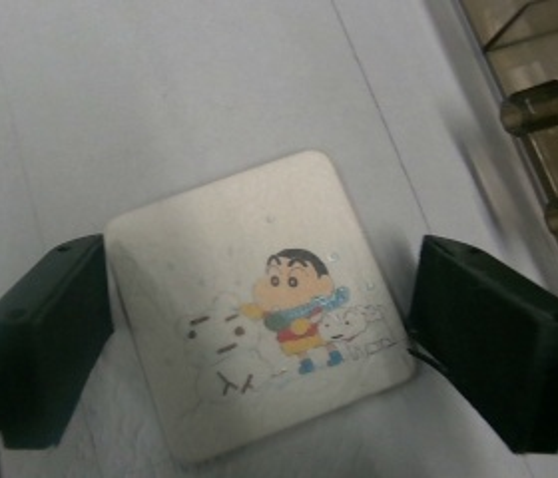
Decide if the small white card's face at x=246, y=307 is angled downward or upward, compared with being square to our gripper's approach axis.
Up
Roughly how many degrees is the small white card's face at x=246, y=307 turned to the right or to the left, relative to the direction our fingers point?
Left by 2°
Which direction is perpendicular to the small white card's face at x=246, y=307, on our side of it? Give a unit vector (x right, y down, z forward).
x=0.10, y=-0.20, z=-0.97
